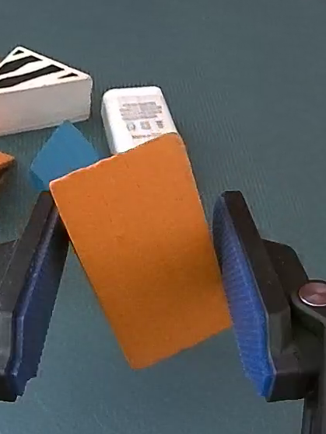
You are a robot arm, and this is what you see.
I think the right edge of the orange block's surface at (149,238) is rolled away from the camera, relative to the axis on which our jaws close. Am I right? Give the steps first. Normal (right, down, forward): (0.29, 0.35, -0.89)
Line between the fingertips: (1.00, 0.00, 0.05)
Result: yes
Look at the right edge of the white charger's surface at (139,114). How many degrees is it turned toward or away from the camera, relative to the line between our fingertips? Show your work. Normal (right, down, forward): (0.14, -0.52, -0.84)
Line between the fingertips: (1.00, 0.00, 0.05)
Result: away from the camera by 6°
